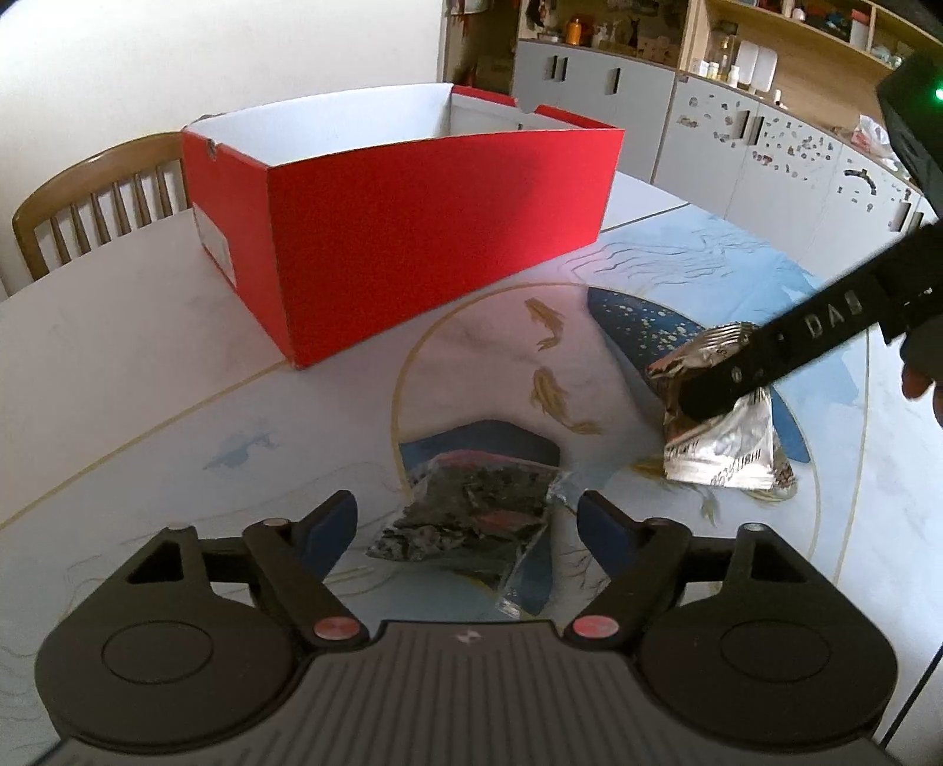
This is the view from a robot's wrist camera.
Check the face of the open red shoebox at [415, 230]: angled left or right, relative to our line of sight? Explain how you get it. Normal (right, down, forward): (0.67, 0.59, -0.45)
Result: right
